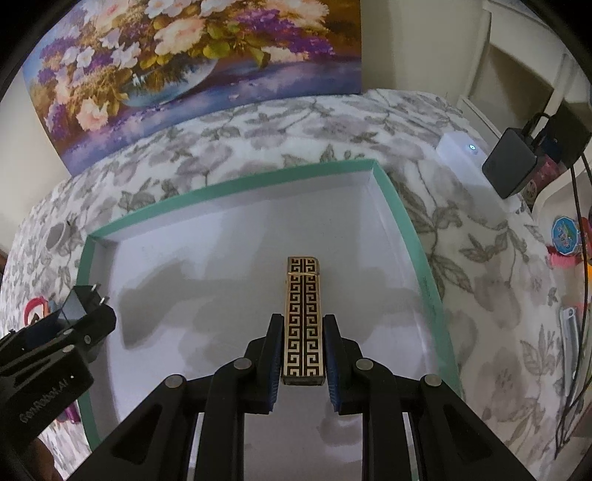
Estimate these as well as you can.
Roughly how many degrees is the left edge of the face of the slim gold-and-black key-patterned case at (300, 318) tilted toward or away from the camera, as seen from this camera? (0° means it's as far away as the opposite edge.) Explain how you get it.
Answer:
Normal (right, down, forward): [-0.05, -0.82, -0.56]
Result: 3 degrees away
